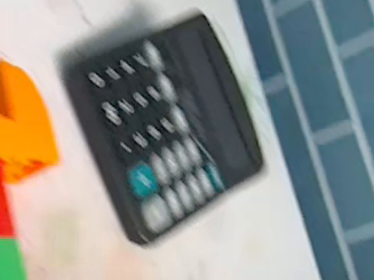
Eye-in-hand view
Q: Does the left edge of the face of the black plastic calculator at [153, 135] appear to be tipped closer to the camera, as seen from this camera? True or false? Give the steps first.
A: Normal (right, down, forward): (0.79, -0.31, -0.53)
Result: True
